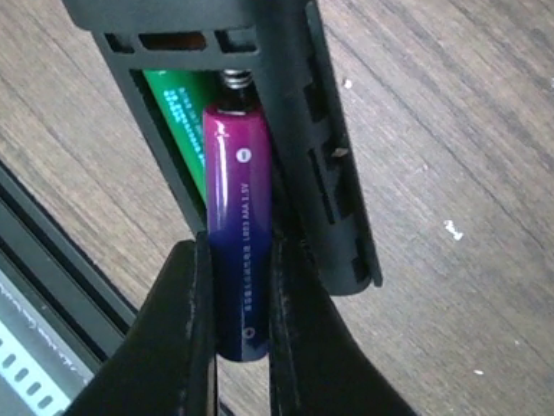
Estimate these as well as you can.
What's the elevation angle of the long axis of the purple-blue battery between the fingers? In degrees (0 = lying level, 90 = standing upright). 3°.
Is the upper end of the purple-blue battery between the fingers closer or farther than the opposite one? Closer.
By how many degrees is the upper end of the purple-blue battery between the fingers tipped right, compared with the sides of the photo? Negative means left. -1
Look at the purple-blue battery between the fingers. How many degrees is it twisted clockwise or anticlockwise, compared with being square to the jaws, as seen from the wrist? 0°.
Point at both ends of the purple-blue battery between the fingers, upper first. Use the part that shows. x=237, y=102 and x=242, y=360
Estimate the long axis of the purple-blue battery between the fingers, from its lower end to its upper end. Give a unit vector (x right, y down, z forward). x=0.00, y=-0.89, z=-0.45
